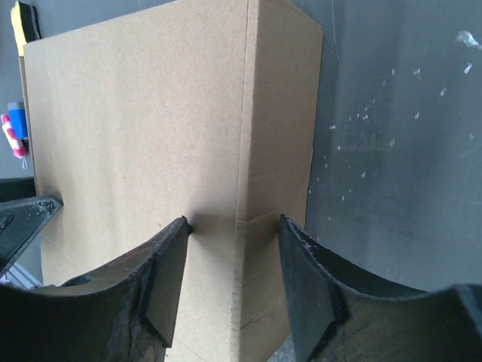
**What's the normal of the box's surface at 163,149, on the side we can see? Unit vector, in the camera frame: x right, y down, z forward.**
[-0.61, 0.14, -0.78]

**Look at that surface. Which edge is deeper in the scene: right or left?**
Left

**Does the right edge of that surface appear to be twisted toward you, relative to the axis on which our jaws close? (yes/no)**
Yes

